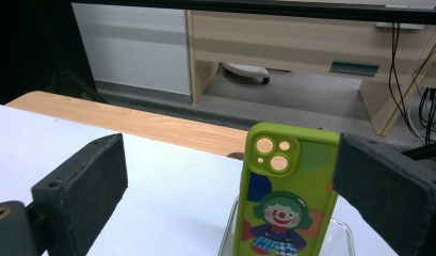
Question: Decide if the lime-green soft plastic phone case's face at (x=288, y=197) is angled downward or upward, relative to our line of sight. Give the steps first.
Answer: Normal (right, down, forward): x=-0.25, y=0.36, z=-0.90
Result: Down

